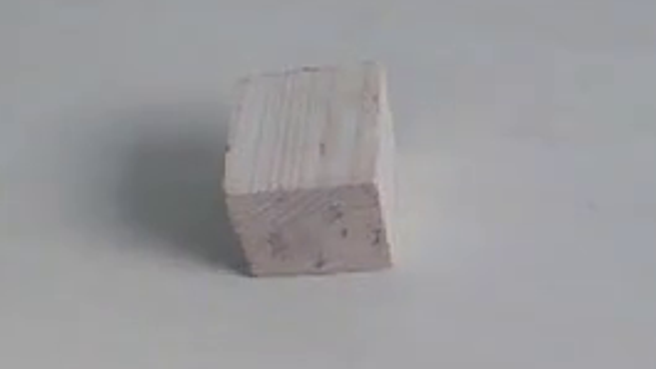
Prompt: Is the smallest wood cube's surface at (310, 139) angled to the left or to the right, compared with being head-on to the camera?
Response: Left

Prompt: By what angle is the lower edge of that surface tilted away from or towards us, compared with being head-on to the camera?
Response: Towards by 41 deg

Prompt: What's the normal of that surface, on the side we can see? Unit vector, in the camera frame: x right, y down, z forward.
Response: x=-0.17, y=-0.61, z=-0.77

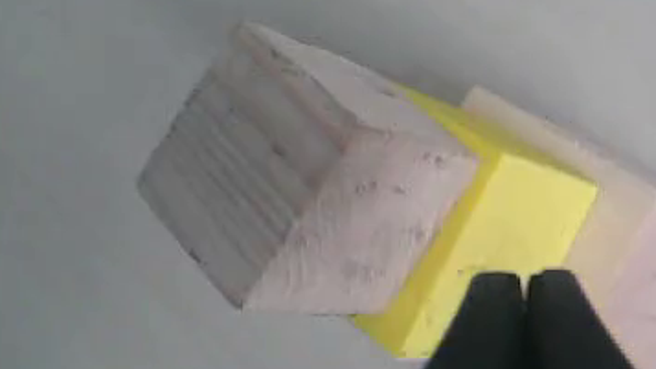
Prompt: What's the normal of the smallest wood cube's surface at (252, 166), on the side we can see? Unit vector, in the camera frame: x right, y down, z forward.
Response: x=-0.63, y=-0.19, z=-0.75

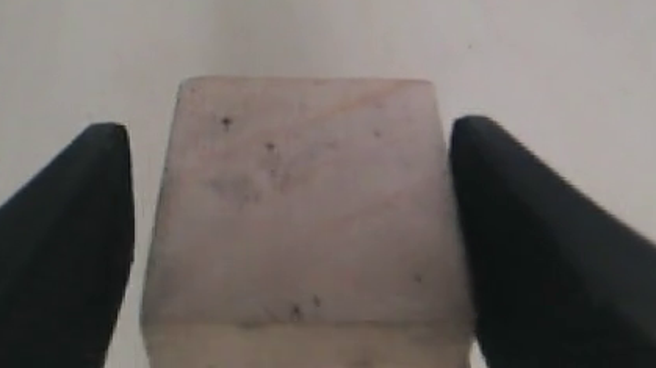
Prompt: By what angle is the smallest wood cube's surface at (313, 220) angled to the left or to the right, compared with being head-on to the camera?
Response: Right by 2 deg

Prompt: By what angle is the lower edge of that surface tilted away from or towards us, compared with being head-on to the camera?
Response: Towards by 29 deg

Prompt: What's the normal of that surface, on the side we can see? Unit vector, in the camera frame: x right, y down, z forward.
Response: x=0.04, y=-0.52, z=-0.85

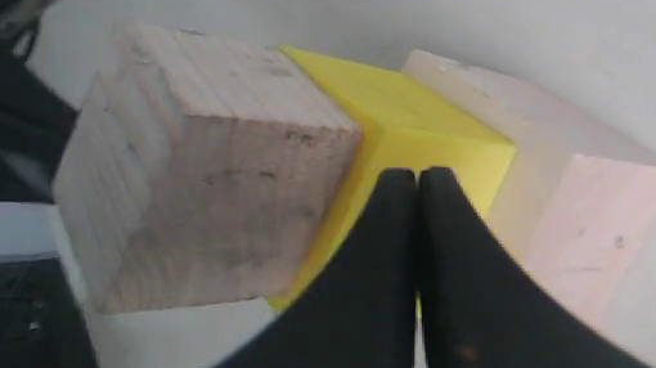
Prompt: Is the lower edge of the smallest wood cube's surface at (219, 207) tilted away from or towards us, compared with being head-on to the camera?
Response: Away

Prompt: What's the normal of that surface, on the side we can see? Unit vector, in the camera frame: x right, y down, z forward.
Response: x=0.49, y=0.57, z=-0.66

